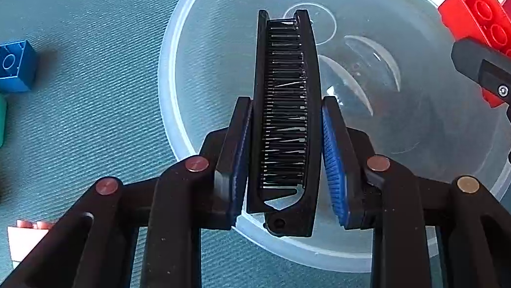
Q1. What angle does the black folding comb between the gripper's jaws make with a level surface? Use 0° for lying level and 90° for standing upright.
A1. 2 deg

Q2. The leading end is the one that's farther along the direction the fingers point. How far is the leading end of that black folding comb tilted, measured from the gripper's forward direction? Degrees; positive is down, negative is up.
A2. -37

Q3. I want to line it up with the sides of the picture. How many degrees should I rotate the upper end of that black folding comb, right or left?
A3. turn it 1 deg left

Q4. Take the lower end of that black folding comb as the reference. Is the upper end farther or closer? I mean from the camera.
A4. farther

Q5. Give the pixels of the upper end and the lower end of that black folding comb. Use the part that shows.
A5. 286,10 and 283,237

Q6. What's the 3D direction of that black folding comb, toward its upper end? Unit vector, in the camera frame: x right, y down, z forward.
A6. x=0.05, y=-0.96, z=0.27

